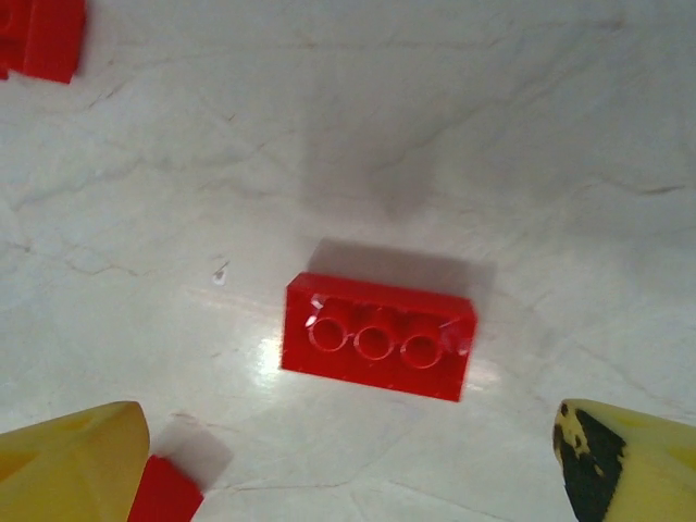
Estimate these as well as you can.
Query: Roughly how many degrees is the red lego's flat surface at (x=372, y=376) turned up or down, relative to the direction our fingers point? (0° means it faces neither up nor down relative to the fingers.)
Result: Up by 11°.
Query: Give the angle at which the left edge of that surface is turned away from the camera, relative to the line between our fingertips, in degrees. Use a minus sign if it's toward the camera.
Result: 9
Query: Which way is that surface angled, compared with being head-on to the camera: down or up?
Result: Down.
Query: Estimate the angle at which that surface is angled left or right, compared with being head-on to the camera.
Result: Left by 7°.
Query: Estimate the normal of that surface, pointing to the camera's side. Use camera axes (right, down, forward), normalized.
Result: [-0.16, 0.26, -0.95]
